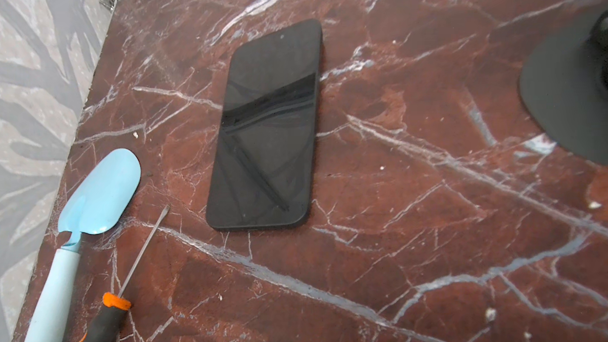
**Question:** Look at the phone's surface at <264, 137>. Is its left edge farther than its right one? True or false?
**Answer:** True

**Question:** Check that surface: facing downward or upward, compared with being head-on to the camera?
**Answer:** Up

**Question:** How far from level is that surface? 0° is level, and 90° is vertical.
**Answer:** 1°

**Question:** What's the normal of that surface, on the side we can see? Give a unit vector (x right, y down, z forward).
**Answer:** x=-0.24, y=-0.51, z=-0.82

